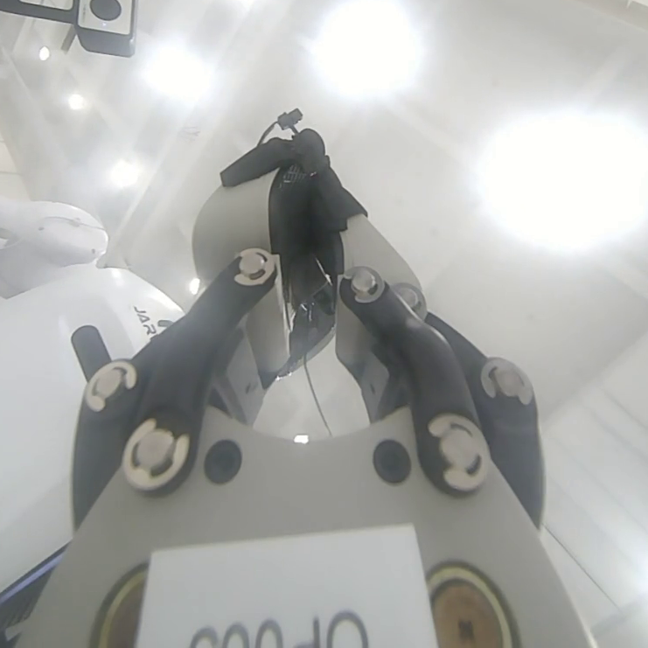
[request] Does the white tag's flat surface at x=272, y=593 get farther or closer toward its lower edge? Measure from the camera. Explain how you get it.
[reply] Normal (right, down, forward): x=0.03, y=-0.63, z=-0.77
Result: Closer
